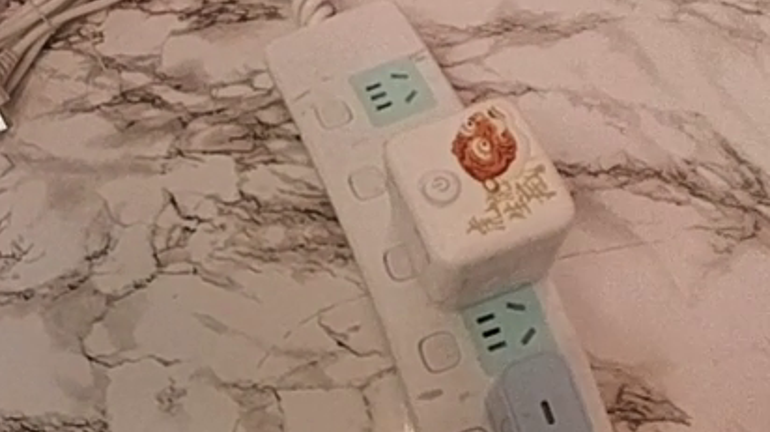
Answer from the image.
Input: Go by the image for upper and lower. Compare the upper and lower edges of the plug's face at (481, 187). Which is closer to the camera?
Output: the lower edge
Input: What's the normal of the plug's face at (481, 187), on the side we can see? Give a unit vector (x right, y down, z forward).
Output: (-0.07, -0.41, -0.91)
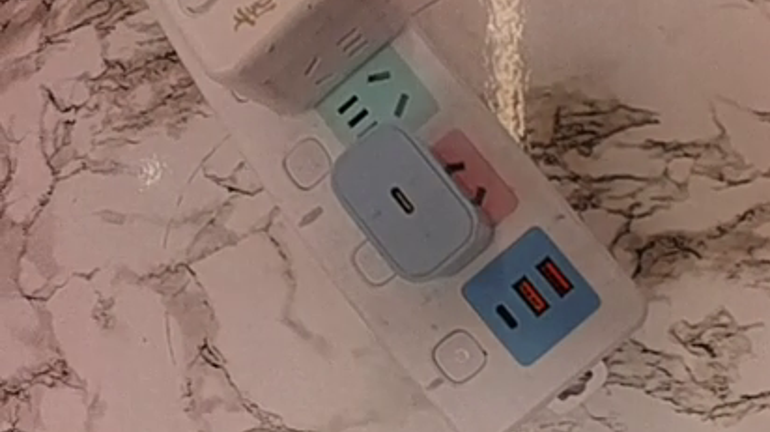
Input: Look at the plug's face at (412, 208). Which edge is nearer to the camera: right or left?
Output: the right edge
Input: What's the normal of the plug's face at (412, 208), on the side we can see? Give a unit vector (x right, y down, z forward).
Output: (-0.25, -0.06, -0.97)
